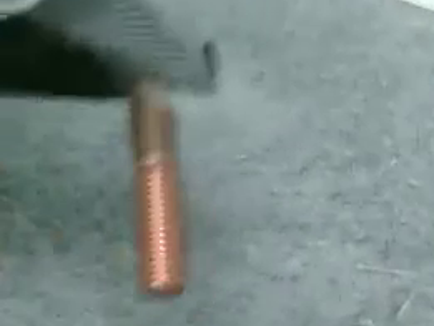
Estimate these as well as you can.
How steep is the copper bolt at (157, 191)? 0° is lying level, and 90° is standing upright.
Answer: 24 degrees
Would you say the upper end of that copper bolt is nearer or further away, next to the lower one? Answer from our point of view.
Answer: Further away
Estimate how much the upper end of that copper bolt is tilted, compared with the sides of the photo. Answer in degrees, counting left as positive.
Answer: 5
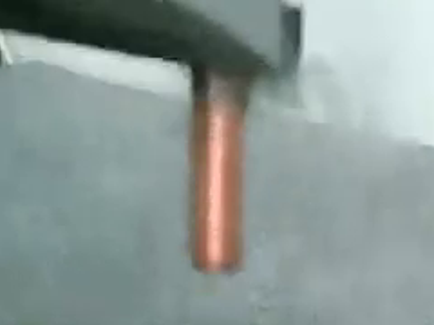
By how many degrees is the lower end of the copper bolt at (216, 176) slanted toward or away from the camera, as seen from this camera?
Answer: Toward the camera by 11 degrees
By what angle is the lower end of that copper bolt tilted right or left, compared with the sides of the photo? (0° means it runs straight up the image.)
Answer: Left by 1 degree
